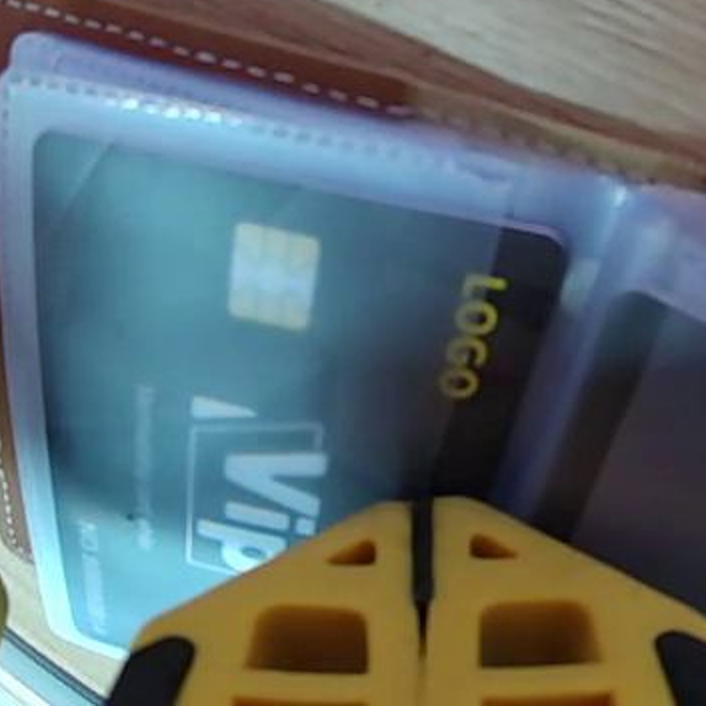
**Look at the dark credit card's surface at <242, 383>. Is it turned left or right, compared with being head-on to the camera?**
left

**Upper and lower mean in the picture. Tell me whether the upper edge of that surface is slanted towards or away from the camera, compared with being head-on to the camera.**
towards

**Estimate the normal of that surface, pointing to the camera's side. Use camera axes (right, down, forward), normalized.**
(-0.20, 0.55, -0.81)

